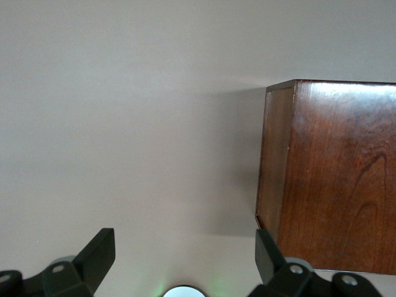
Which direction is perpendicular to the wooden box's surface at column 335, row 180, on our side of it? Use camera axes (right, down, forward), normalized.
[-0.07, 0.18, -0.98]
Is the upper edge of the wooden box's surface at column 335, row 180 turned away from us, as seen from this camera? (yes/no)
No
